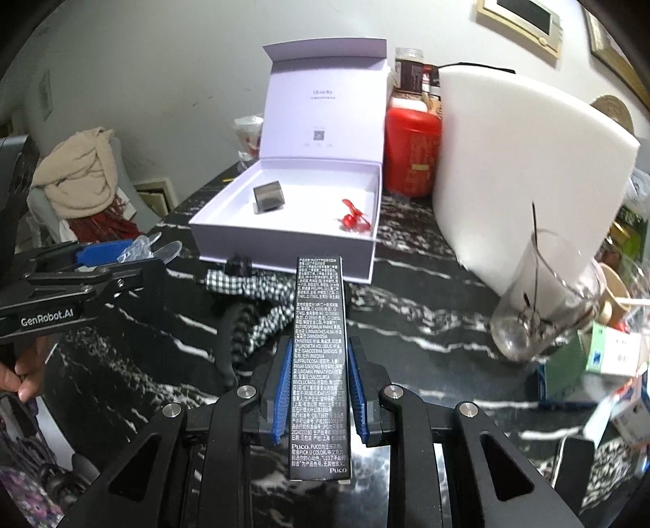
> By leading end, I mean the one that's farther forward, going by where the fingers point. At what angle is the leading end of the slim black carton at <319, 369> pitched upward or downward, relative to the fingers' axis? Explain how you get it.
Ends: upper <320, 256>; lower <319, 480>
Axis, lower to upper (right, down, forward): (-0.01, -0.73, 0.68)
Fingers: (-0.02, -0.20, 0.98)
Result: Up by 35 degrees
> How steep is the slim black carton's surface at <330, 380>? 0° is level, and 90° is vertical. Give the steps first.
Normal (right, down, forward): (0.00, -0.68, -0.73)
Up: (-0.02, -0.74, -0.67)
Result: 5 degrees
